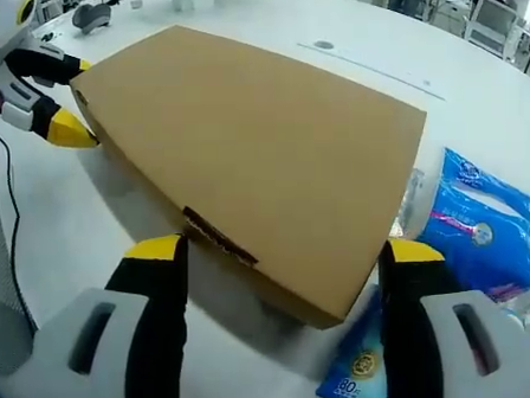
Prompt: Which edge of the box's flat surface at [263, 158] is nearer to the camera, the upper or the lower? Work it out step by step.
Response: Normal (right, down, forward): x=-0.02, y=-0.52, z=-0.85
Result: Lower.

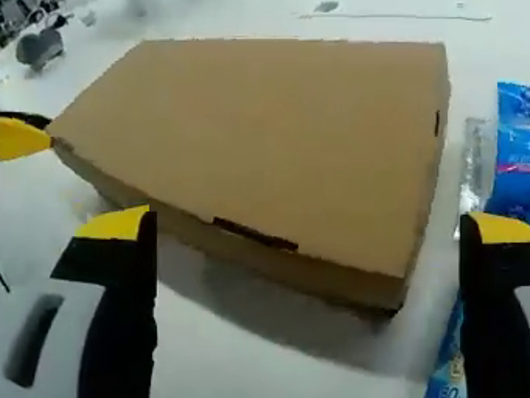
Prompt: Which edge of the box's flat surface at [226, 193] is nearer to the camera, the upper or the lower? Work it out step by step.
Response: Normal (right, down, forward): x=-0.31, y=-0.51, z=-0.80
Result: Lower.

